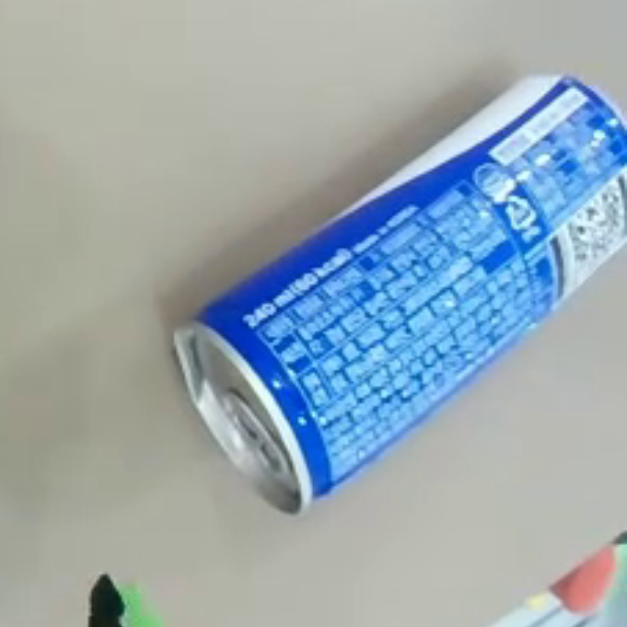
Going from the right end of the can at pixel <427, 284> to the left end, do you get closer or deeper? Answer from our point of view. Closer.
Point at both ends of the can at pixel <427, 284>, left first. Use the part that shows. <225, 452> and <612, 105>
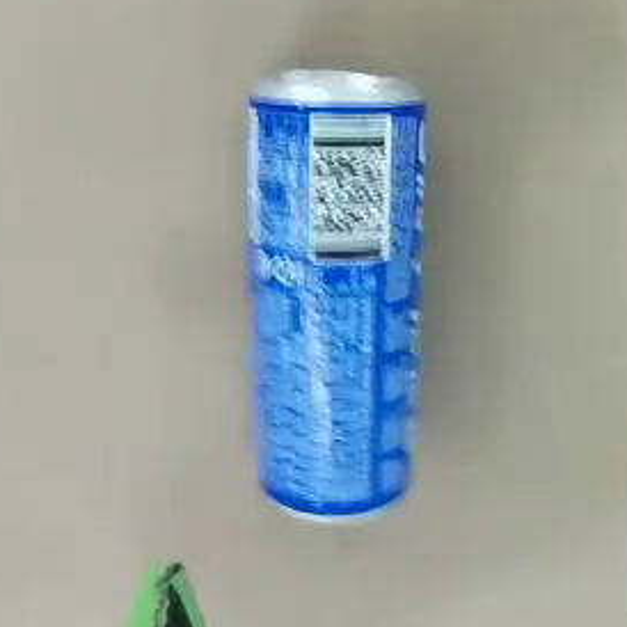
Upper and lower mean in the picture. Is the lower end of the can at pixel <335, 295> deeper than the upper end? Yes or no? Yes.
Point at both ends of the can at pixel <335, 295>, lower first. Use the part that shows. <335, 520> and <337, 69>
